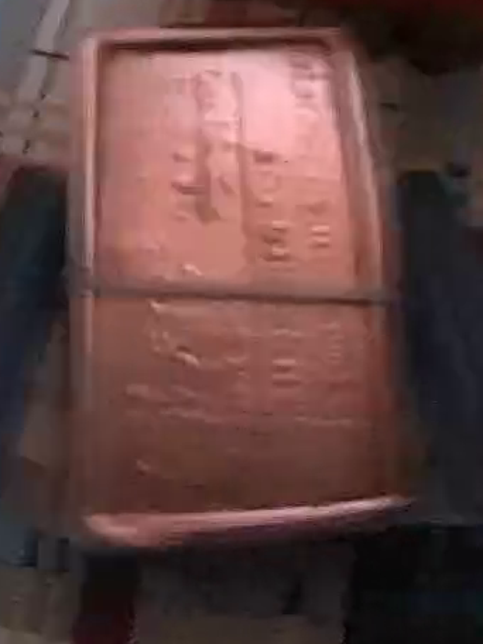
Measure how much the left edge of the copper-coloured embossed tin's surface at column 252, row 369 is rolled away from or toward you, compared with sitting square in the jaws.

1 deg toward

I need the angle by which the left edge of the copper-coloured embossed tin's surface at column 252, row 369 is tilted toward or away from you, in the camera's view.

4 deg toward

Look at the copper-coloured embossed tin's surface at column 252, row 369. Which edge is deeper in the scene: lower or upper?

Upper

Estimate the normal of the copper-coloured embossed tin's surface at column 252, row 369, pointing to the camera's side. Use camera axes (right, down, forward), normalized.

[0.05, -0.23, -0.97]

